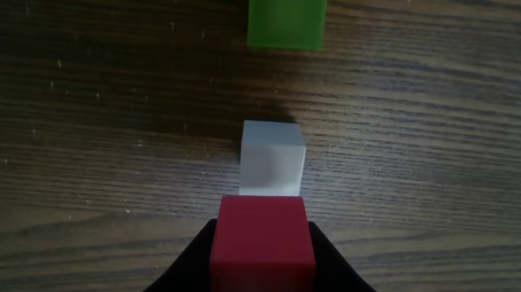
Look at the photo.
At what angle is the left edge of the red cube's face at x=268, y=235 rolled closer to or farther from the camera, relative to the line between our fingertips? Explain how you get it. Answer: Normal (right, down, forward): [0.04, -0.86, -0.50]
Line between the fingertips: [1.00, 0.03, -0.01]
Result: closer to the camera by 1°
